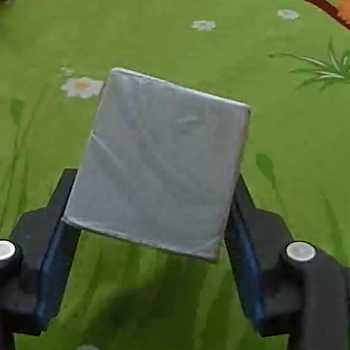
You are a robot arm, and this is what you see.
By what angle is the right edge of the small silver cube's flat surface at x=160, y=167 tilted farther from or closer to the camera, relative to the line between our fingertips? 3 deg closer
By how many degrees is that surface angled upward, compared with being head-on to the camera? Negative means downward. 14
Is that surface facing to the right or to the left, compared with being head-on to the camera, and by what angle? 2 deg left
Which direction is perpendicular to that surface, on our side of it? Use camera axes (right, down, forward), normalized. x=0.00, y=-0.23, z=-0.97
